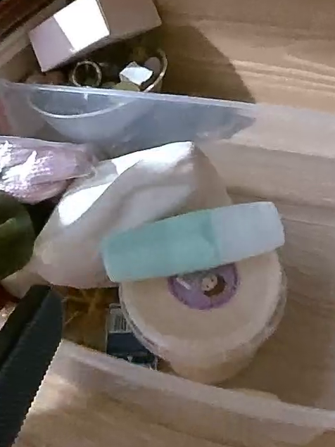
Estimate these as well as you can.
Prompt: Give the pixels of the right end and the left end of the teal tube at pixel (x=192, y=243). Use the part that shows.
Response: (x=281, y=222) and (x=102, y=263)

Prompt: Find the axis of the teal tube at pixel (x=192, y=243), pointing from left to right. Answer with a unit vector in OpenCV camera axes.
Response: (0.97, -0.22, -0.06)

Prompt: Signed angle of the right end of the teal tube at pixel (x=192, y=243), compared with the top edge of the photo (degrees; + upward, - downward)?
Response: 13

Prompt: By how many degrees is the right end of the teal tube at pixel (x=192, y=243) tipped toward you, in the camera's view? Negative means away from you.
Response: 1

